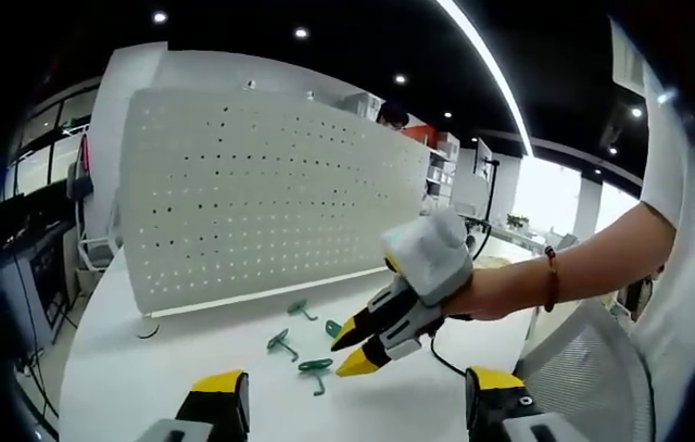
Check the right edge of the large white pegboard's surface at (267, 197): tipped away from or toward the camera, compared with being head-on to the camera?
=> Away from the camera.
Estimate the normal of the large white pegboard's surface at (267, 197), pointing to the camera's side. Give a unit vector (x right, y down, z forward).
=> (0.62, 0.23, -0.75)
